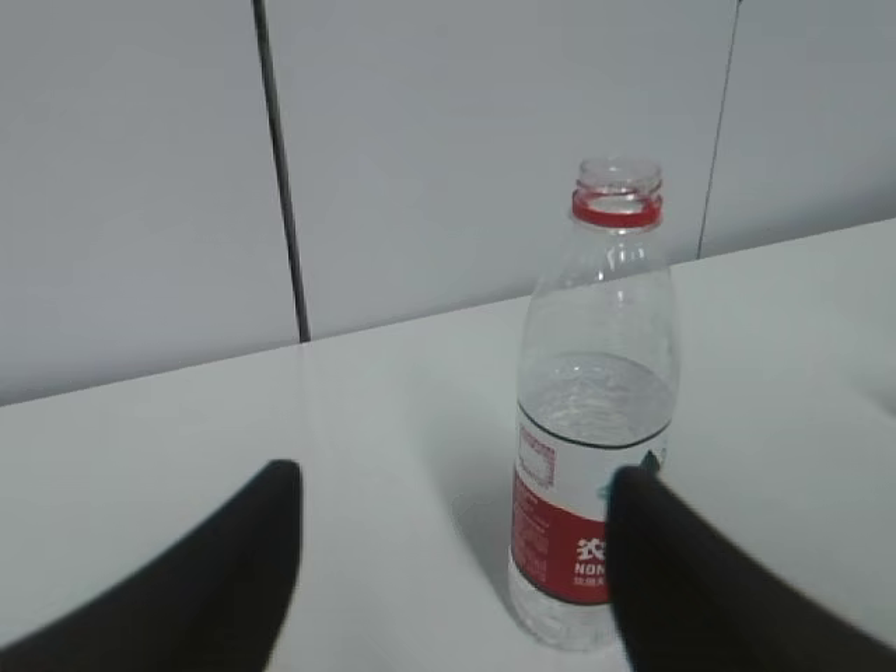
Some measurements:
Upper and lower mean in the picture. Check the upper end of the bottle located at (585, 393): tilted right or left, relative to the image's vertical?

Right.

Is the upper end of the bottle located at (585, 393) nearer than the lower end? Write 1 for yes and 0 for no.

1

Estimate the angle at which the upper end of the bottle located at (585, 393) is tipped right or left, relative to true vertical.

6 degrees right.

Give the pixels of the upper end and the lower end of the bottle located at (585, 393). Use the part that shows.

(626, 159) and (543, 643)

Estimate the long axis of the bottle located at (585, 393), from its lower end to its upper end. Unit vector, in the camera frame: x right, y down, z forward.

(0.09, -0.92, -0.37)

